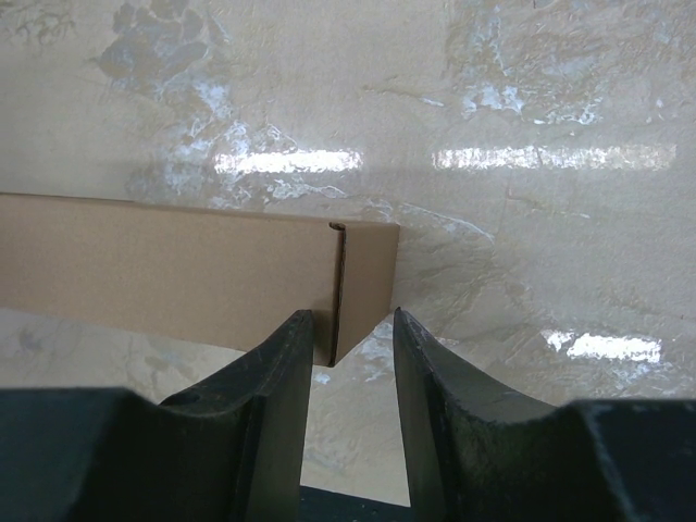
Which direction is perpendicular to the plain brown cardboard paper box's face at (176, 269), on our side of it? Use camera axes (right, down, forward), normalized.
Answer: [-0.28, 0.11, -0.96]
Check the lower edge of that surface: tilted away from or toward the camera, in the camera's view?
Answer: away
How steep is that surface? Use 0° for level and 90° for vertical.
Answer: 2°
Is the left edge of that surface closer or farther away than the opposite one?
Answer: farther away
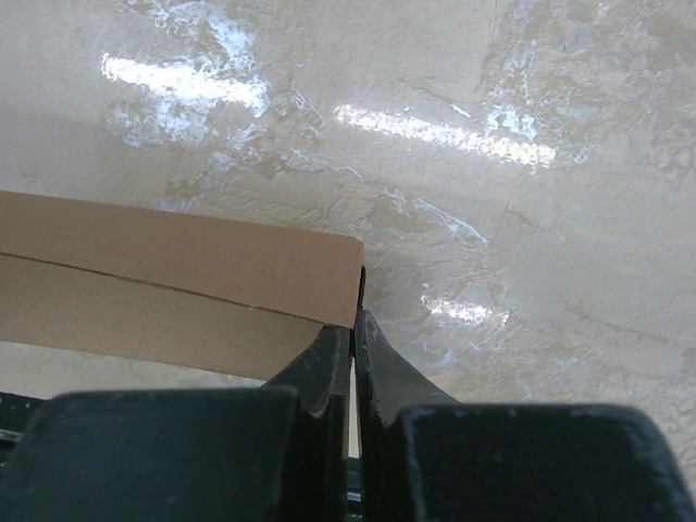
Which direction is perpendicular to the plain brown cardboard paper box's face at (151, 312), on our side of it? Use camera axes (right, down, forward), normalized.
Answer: [-0.11, 0.18, -0.98]
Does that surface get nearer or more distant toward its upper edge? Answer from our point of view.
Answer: nearer
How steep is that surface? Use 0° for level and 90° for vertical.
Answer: 4°
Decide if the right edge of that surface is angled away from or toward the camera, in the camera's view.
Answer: toward
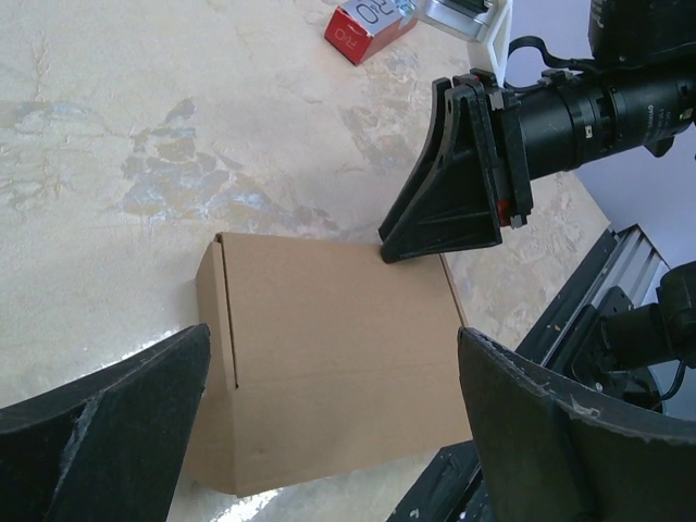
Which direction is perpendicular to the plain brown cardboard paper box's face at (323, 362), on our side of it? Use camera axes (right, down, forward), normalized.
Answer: [0.49, -0.43, -0.76]
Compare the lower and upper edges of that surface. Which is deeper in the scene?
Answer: upper
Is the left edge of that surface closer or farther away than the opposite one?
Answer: closer
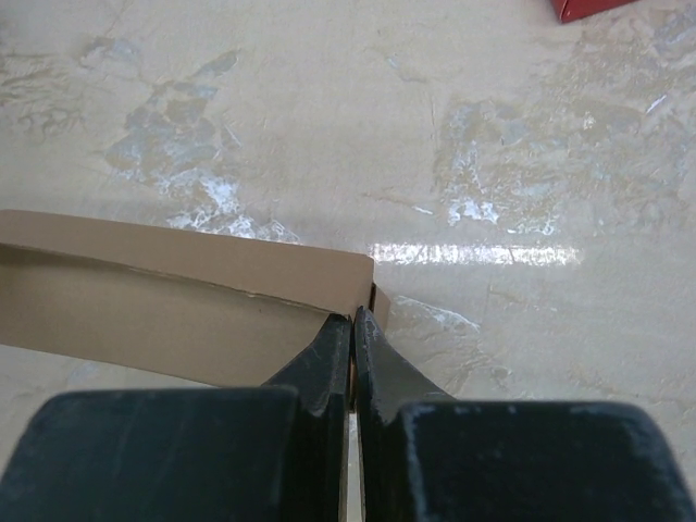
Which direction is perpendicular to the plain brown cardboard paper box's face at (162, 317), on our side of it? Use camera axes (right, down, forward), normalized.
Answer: [-0.13, -0.03, -0.99]
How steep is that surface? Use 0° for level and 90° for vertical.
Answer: 5°
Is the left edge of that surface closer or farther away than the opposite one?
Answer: farther away
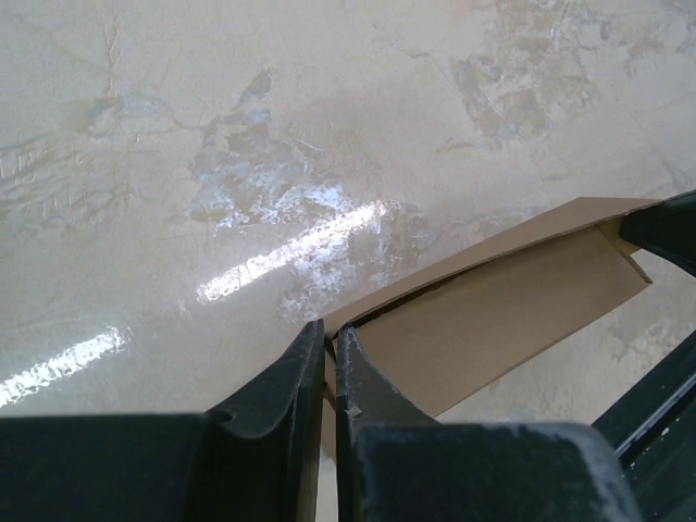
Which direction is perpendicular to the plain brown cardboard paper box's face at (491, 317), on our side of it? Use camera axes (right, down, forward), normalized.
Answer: [0.27, -0.26, -0.93]
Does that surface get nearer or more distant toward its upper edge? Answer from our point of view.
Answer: more distant
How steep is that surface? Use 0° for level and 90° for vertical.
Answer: 4°
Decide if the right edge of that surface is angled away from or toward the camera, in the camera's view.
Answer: away
